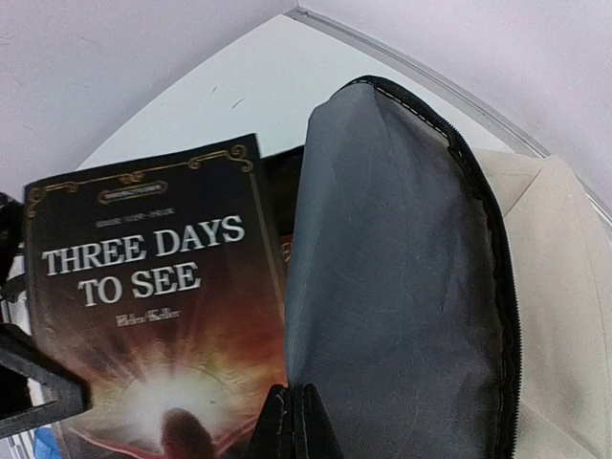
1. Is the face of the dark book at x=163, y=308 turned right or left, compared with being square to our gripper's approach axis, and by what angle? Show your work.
Normal (right, down, forward): (0.16, -0.27, -0.95)
Fingers: (-0.02, -0.44, 0.90)
Result: 11° right.
